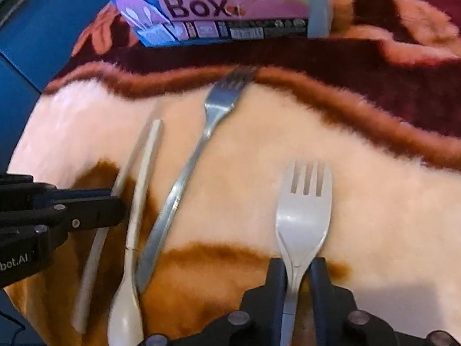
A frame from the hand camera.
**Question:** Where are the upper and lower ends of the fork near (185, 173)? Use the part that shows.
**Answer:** (246, 61) and (139, 292)

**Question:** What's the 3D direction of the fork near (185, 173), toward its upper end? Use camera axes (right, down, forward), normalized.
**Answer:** [0.39, -0.89, 0.24]

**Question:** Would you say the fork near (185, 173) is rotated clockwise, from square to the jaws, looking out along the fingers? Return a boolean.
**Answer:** true

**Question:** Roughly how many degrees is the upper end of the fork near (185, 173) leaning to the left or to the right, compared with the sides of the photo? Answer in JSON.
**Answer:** {"direction": "right", "degrees": 25}

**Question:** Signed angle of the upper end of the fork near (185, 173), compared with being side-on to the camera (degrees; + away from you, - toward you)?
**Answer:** 12

